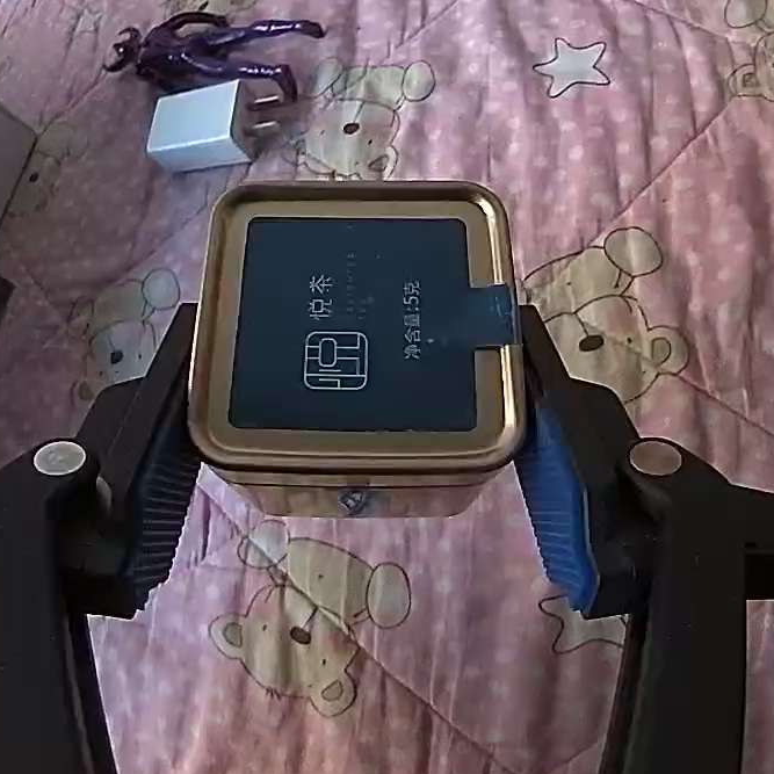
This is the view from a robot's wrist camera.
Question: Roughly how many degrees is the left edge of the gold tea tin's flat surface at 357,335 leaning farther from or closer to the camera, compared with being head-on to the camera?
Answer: Farther by 2 degrees

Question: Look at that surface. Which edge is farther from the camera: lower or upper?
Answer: Upper

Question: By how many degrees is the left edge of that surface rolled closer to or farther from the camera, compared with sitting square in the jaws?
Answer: Farther by 2 degrees

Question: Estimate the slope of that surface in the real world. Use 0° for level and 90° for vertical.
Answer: 19 degrees

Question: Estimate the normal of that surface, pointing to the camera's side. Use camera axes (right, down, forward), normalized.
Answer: [0.00, -0.30, -0.95]

